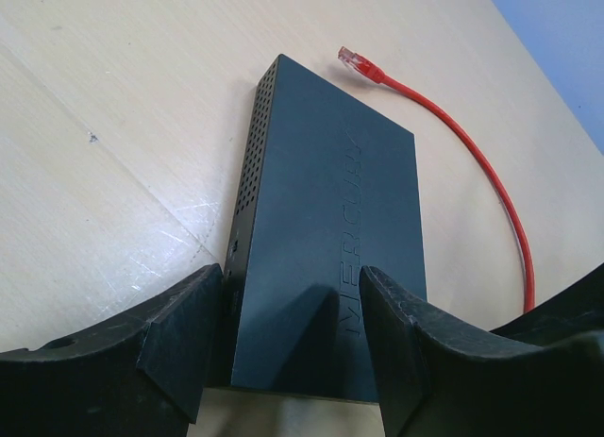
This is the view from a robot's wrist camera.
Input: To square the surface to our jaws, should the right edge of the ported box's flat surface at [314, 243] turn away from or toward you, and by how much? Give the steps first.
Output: Normal (right, down, forward): (0.53, -0.37, -0.77)
Line between the fingertips: (1.00, -0.01, -0.01)
Result: turn it 32° toward me
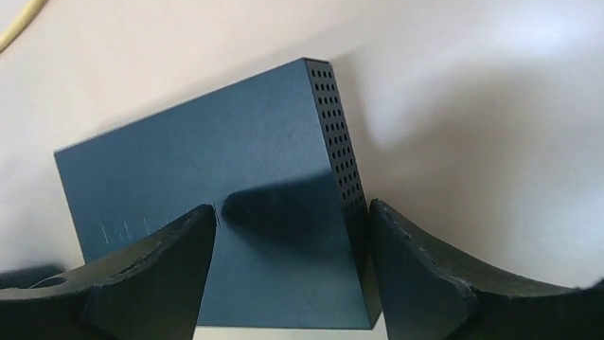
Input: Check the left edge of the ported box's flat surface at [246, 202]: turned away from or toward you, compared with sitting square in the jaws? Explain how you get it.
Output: Normal (right, down, forward): (-0.47, 0.11, -0.87)
Line between the fingertips: (1.00, -0.01, -0.01)
Result: away from me
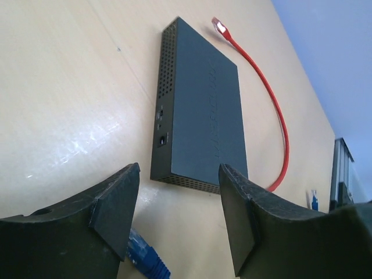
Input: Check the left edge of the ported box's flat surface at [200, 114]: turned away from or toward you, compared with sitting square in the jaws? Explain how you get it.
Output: Normal (right, down, forward): (0.69, -0.28, -0.67)
Line between the fingertips: (1.00, -0.01, -0.01)
Result: toward me
